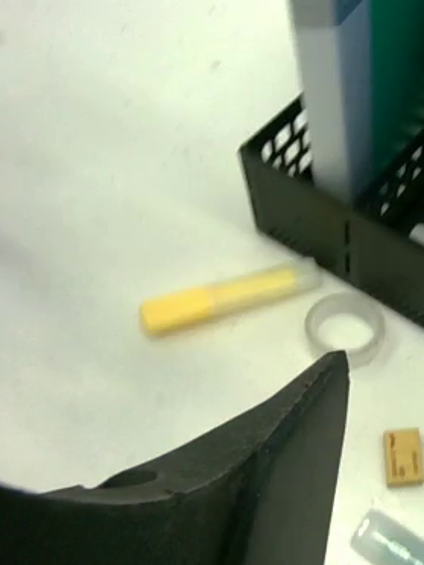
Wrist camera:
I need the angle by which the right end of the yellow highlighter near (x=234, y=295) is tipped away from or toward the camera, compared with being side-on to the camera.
away from the camera by 5°
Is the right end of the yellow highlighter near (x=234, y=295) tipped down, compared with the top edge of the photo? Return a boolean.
false
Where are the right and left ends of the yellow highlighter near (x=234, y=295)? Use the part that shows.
(x=319, y=271) and (x=140, y=322)
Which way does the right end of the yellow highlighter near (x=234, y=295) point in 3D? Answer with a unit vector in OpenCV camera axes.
(0.96, -0.27, 0.06)
